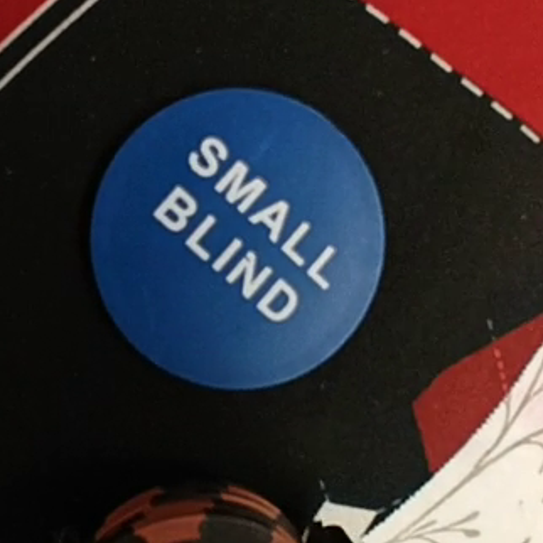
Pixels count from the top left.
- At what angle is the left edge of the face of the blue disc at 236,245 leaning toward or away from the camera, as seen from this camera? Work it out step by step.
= Normal (right, down, forward): x=0.22, y=0.06, z=-0.97
Result: toward the camera by 9 degrees
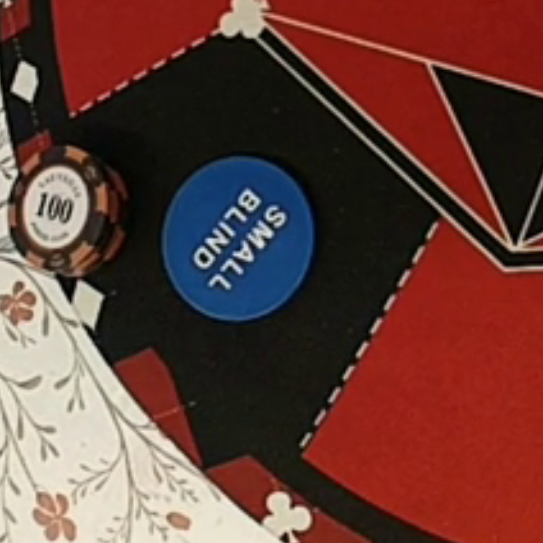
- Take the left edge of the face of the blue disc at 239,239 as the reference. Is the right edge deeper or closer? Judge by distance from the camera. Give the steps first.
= Normal (right, down, forward): x=-0.39, y=-0.06, z=-0.92
Result: closer
